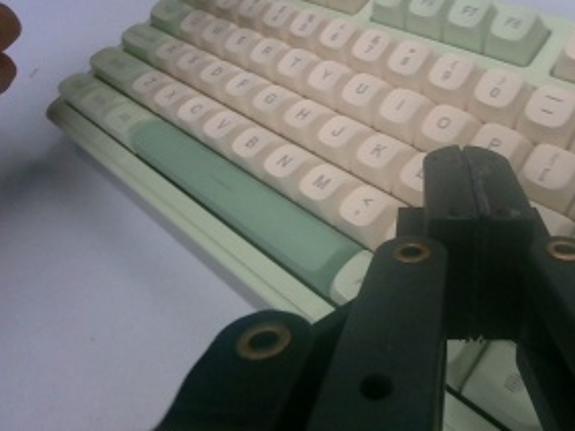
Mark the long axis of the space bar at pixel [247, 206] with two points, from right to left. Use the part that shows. [342, 274] and [138, 129]
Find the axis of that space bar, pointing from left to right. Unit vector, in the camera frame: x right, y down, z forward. [0.62, 0.44, -0.65]
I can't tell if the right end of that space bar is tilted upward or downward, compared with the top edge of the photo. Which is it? Down.
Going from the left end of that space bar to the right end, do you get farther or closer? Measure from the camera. Closer.
